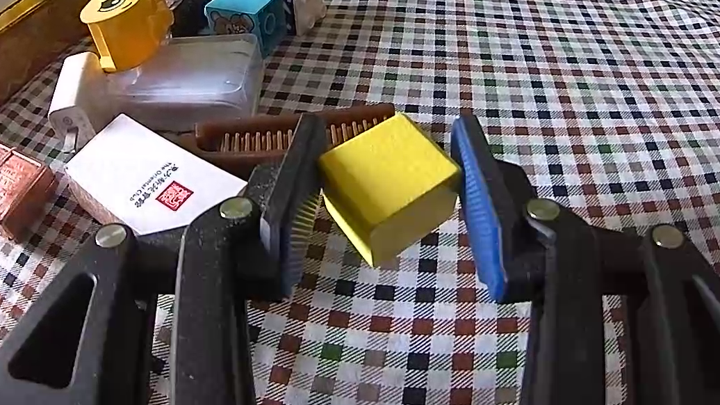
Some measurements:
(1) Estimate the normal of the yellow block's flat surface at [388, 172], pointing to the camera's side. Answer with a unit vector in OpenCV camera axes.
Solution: [-0.10, -0.41, -0.91]
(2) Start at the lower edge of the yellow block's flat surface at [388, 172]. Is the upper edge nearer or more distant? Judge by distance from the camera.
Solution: more distant
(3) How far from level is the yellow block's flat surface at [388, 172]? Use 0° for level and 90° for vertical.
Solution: 11 deg
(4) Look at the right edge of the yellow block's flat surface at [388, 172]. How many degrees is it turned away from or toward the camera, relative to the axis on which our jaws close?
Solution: toward by 3 deg
